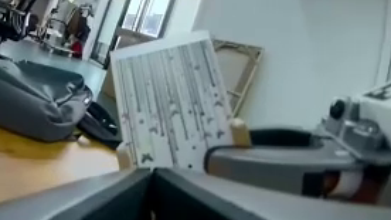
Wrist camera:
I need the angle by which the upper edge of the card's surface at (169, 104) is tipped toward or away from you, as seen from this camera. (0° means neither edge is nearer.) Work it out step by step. Normal (right, down, forward): x=0.08, y=-0.08, z=-0.99
Result: away by 6°
